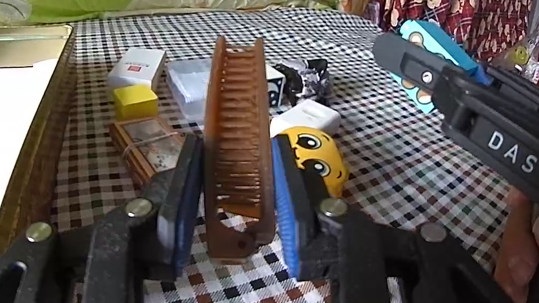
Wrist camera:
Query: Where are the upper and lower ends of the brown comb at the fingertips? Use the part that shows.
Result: (236, 37) and (240, 262)
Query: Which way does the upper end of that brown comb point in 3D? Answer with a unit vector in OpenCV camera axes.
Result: [-0.07, -0.91, 0.40]
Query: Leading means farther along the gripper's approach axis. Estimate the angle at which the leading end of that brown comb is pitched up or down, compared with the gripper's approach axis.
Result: 35° up
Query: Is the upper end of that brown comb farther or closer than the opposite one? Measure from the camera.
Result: farther
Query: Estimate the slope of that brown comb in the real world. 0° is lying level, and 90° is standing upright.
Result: 29°
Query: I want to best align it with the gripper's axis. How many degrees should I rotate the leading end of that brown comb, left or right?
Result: turn it 1° right
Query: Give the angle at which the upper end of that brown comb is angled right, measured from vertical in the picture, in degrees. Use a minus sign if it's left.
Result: -1
